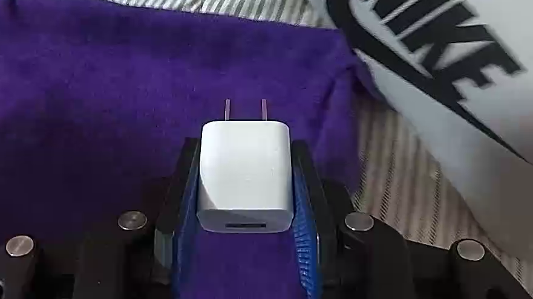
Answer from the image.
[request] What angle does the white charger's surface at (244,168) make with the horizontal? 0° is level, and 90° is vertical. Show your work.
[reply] Normal (right, down, forward): (0.01, -0.28, -0.96)
Up: (0.00, -0.44, -0.90)
Result: 10°
